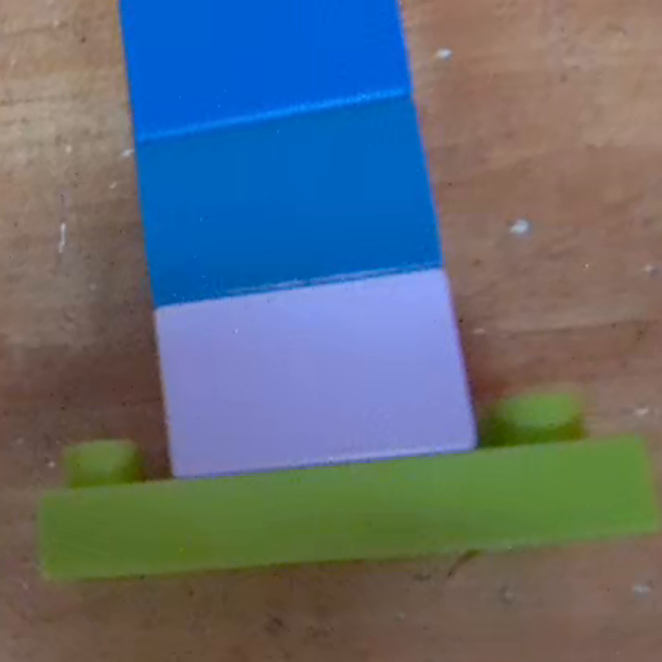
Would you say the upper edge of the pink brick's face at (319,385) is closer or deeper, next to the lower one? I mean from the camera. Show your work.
Normal (right, down, forward): x=0.12, y=-0.22, z=-0.97
Result: deeper

